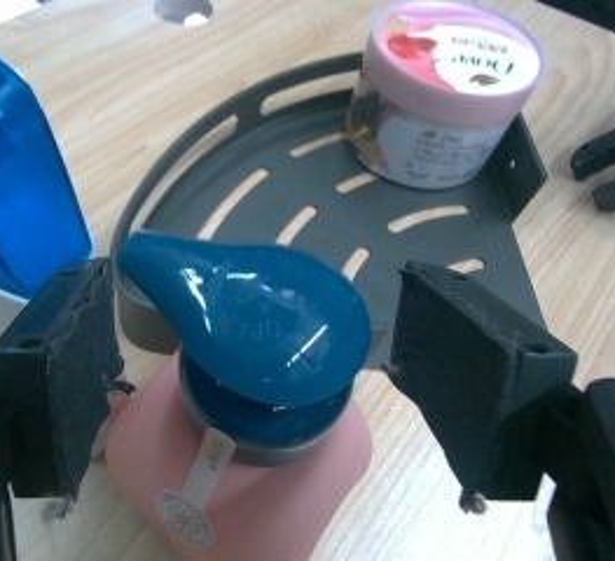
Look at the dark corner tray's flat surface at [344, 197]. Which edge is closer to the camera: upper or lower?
lower
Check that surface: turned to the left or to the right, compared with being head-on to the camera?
right
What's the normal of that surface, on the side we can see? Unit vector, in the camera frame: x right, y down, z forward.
x=0.20, y=-0.54, z=-0.82
